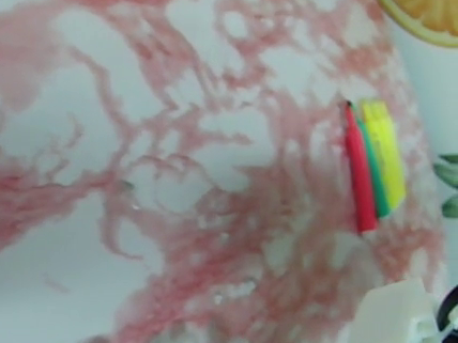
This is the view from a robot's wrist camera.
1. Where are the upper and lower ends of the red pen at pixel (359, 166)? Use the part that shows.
(346, 102) and (368, 231)
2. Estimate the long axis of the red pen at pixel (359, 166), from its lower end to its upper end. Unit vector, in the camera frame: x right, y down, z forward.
x=-0.11, y=-0.97, z=0.23
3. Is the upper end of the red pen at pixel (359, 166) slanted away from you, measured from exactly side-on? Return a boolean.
True
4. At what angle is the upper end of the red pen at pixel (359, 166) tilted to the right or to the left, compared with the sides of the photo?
9° left
